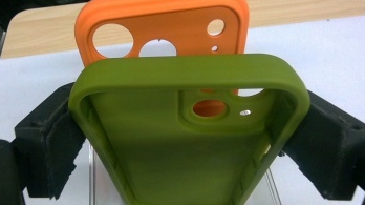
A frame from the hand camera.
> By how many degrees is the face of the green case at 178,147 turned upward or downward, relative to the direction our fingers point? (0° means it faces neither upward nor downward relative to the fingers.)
downward by 22°
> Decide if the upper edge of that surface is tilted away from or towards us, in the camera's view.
towards us
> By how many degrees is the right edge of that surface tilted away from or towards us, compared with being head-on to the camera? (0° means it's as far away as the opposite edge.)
away from us by 4°
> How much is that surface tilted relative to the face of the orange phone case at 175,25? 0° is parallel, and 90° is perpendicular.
5°
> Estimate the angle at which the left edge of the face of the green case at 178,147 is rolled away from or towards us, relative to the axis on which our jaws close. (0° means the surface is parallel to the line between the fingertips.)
away from us by 1°
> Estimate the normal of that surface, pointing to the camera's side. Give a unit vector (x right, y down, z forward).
x=0.05, y=0.71, z=-0.70
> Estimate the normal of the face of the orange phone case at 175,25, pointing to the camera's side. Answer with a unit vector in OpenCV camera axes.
x=0.13, y=0.69, z=-0.71
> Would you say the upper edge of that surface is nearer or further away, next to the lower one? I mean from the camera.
nearer
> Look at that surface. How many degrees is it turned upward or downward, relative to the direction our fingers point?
downward by 20°
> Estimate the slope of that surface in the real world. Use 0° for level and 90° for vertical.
66°
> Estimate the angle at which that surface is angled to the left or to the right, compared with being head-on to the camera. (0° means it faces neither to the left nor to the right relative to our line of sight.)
to the right by 7°
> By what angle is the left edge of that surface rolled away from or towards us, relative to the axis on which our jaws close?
towards us by 3°
